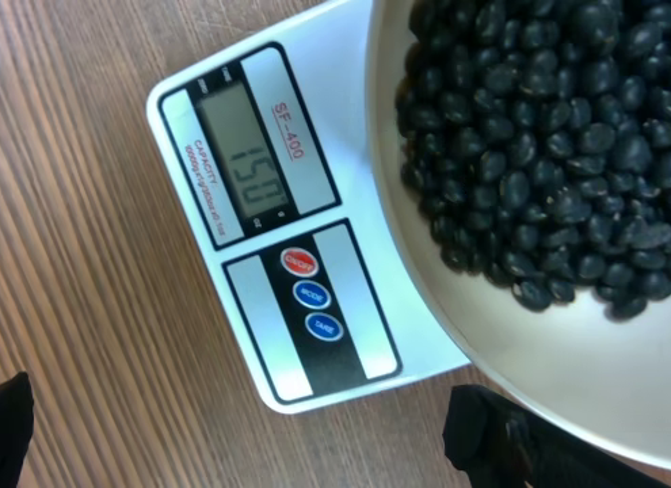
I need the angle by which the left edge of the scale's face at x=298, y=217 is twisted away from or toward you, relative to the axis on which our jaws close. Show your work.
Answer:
Normal (right, down, forward): [0.00, 0.16, -0.99]
Line between the fingertips: [0.98, 0.01, 0.19]
Result: 11° away from me
